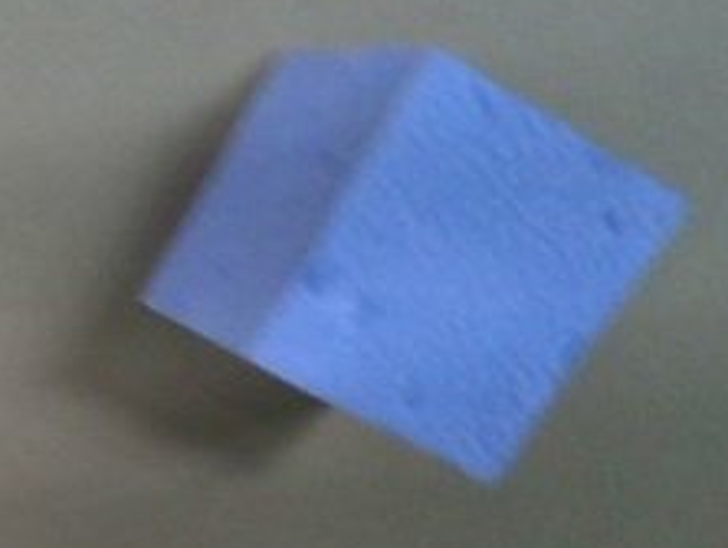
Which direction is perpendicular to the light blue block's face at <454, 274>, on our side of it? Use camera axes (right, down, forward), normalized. x=0.46, y=0.16, z=-0.87
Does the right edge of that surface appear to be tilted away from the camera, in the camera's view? Yes.
